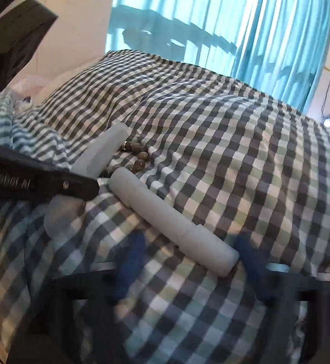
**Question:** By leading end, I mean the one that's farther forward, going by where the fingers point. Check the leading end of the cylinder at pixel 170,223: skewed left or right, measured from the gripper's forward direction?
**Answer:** Left.

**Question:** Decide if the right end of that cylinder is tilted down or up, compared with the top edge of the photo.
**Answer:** Down.

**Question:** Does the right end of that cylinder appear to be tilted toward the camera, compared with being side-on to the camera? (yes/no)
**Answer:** Yes.

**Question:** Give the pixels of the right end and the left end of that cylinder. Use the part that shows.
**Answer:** 232,268 and 112,174

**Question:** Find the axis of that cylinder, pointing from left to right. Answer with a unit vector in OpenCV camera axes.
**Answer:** (0.73, 0.52, -0.45)

